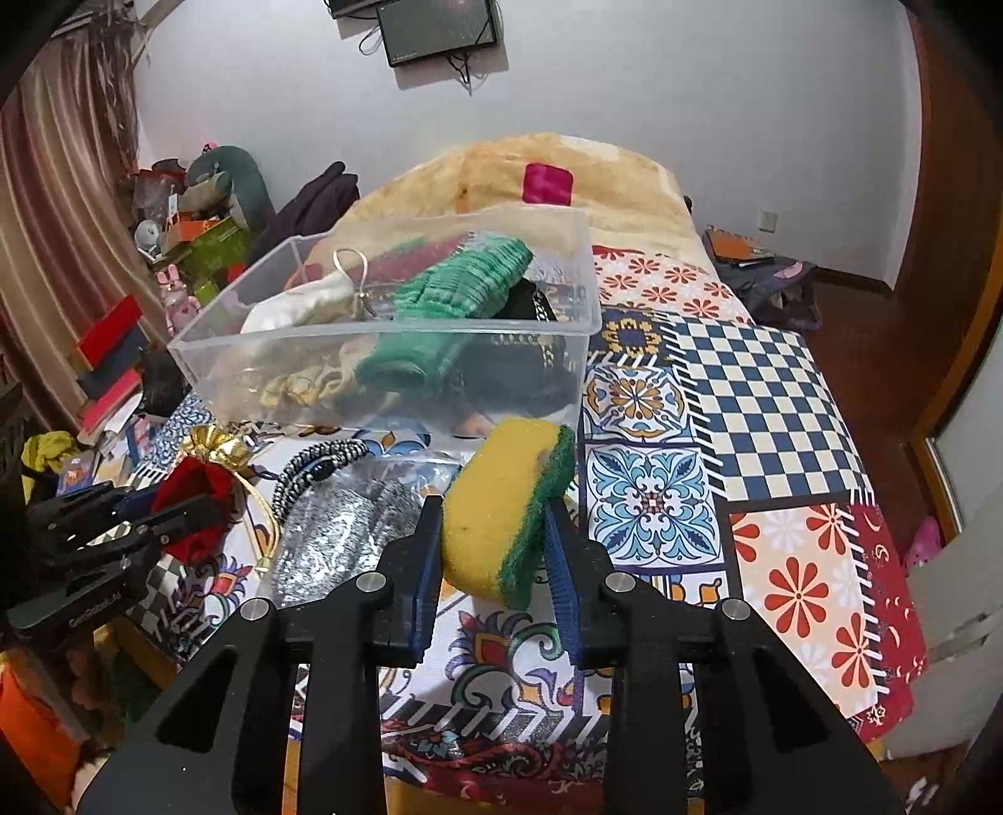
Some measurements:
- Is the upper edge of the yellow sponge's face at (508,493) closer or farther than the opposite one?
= Farther.
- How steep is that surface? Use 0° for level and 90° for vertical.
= 4 degrees.
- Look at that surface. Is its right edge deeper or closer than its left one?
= Closer.
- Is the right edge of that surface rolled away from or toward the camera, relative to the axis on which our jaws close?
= Toward.
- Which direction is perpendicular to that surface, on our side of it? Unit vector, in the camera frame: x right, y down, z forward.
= x=-0.15, y=-0.70, z=-0.70
